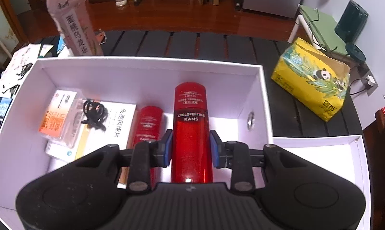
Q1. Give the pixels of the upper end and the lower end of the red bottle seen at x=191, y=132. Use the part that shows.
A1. x=190, y=82 and x=191, y=182

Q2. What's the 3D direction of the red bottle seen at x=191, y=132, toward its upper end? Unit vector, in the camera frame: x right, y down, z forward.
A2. x=-0.01, y=-0.86, z=0.51

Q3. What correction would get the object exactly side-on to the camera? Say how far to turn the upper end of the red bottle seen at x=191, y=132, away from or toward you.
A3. turn it toward me by 28 degrees

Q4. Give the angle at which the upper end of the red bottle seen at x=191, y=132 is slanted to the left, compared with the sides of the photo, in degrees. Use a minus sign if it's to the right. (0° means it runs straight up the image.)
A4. 1

